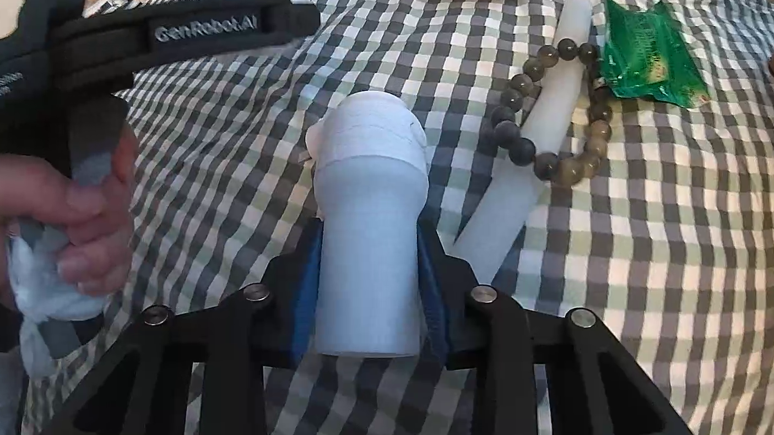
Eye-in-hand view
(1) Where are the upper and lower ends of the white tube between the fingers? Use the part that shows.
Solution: (378,92) and (364,357)
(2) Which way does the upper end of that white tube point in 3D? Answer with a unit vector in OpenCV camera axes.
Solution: (0.03, -0.93, 0.36)
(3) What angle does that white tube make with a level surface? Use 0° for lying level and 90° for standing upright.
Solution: 1°
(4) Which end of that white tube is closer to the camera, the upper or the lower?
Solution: the lower end
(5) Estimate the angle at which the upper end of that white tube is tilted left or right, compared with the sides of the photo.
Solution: right by 3°
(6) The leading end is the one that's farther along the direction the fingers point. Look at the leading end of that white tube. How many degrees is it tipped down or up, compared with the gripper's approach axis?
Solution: up by 41°
